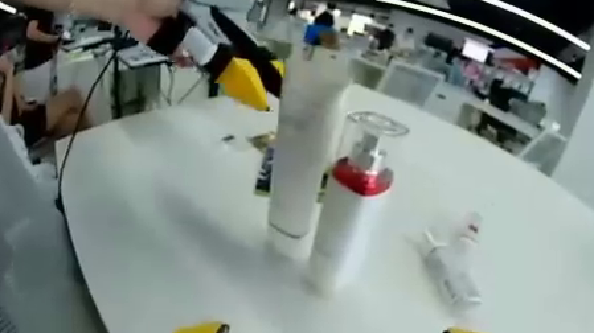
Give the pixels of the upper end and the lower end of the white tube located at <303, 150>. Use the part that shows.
<326, 48> and <284, 254>
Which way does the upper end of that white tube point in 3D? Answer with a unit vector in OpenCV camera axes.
(0.17, -0.88, -0.45)
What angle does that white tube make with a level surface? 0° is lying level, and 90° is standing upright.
88 degrees
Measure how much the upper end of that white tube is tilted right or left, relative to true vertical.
Right by 1 degree
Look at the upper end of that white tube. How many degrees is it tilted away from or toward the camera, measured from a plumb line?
Away from the camera by 2 degrees
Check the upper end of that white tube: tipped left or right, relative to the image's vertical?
Right
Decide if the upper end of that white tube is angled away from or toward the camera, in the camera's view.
Toward the camera
